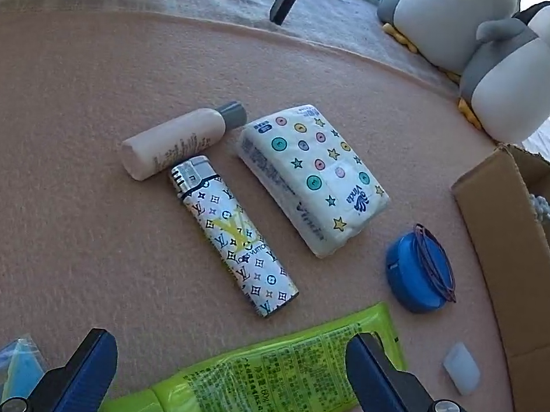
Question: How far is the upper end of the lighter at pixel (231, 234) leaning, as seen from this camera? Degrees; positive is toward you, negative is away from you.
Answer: -12

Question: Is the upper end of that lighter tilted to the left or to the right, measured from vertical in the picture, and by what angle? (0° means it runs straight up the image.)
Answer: left by 34 degrees

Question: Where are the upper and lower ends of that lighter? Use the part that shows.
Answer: (182, 161) and (280, 308)

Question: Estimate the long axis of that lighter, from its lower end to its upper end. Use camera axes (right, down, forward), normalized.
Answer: x=-0.57, y=-0.80, z=0.19

